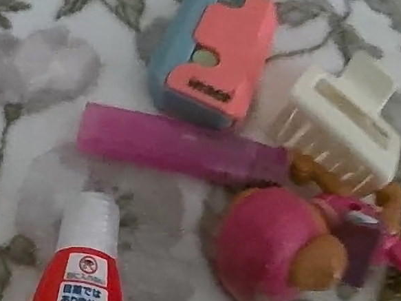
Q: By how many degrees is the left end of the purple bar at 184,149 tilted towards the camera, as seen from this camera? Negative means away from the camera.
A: 5
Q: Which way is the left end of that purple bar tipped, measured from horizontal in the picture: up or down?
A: up
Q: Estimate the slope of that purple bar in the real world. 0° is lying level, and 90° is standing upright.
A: 1°
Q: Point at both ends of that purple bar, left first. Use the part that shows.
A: 79,124 and 287,177
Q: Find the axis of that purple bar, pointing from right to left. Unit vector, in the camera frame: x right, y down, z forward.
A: x=-0.96, y=-0.24, z=-0.12
